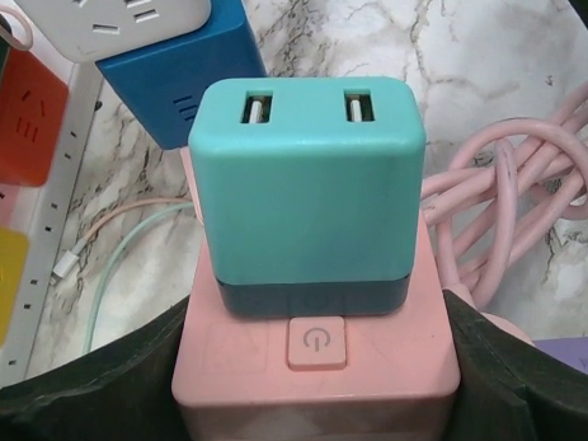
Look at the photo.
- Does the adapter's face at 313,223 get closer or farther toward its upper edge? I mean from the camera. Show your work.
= Normal (right, down, forward): [-0.05, 0.63, -0.77]
Result: Closer.
